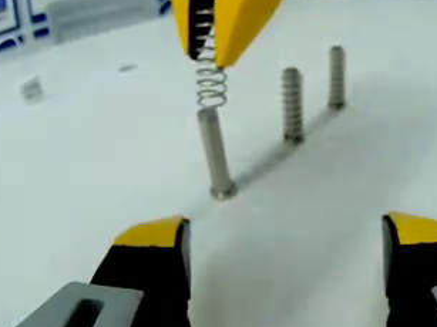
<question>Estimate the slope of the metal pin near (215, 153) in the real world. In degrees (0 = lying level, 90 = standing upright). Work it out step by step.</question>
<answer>Ends: lower (225, 199); upper (206, 108)
Axis, upper to lower (right, down, forward): [0.16, 0.79, 0.60]
Up: [-0.15, -0.80, -0.57]
Result: 88 degrees</answer>
